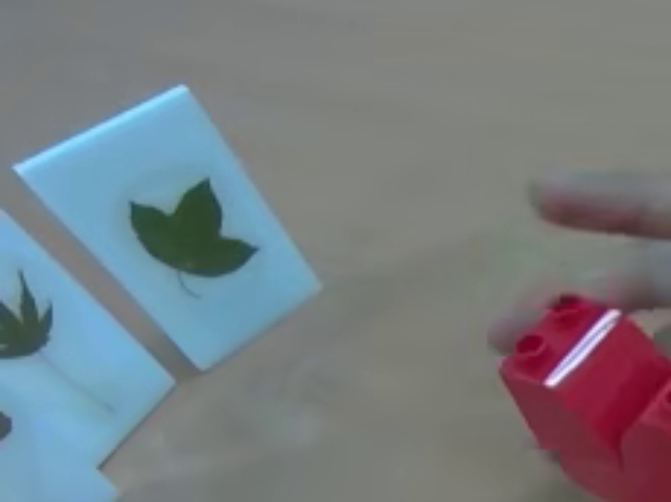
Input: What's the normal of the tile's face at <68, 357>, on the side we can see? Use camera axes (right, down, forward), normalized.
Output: (0.71, 0.13, -0.69)
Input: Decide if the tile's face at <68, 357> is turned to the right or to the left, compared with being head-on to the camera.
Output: To the right
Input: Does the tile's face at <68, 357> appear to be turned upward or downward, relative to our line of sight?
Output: Downward
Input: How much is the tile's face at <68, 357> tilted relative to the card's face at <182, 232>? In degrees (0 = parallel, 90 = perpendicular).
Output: 18°
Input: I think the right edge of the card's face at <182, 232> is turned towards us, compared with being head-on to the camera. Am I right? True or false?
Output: False
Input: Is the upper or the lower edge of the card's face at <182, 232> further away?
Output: The lower edge
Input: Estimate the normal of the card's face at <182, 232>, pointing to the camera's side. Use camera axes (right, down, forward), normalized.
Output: (0.50, 0.33, -0.80)
